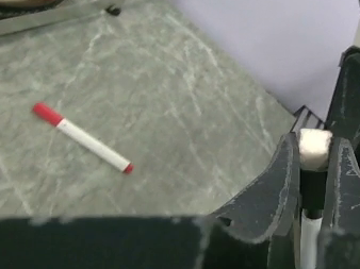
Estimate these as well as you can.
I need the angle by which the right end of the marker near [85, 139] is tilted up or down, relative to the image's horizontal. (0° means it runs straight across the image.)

34° down.

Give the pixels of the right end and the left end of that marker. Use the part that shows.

[132, 170] and [34, 105]

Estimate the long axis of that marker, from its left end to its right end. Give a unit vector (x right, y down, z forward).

x=0.79, y=0.61, z=0.08

